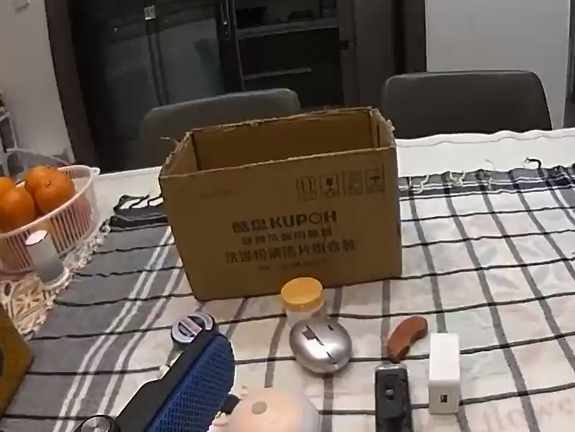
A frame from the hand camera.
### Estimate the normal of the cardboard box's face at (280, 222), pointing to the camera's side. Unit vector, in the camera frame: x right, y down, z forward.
[-0.05, 0.49, -0.87]

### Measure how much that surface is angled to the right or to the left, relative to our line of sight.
left by 4°

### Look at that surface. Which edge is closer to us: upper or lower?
upper

